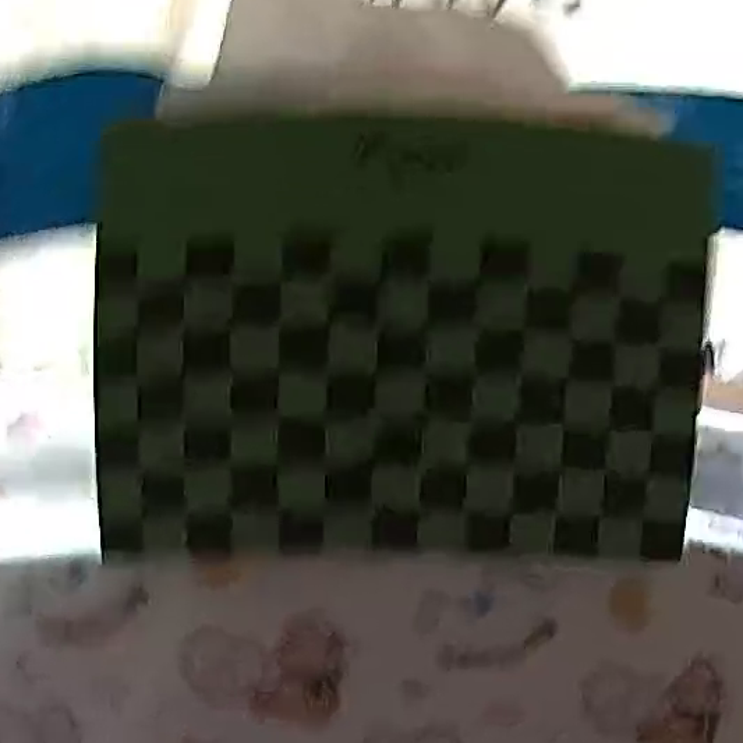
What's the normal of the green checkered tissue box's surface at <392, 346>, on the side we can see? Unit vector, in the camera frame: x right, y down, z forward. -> (0.01, 0.02, -1.00)
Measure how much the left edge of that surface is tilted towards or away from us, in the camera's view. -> towards by 2°
